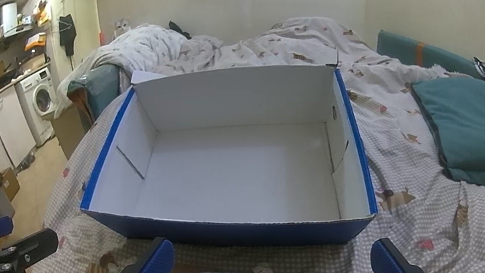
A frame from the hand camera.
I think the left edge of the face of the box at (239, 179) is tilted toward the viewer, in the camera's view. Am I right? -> no
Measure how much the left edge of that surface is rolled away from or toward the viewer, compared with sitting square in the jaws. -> away by 3°
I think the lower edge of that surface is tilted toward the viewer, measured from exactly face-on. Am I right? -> yes
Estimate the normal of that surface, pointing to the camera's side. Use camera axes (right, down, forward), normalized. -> [-0.15, -0.64, -0.75]
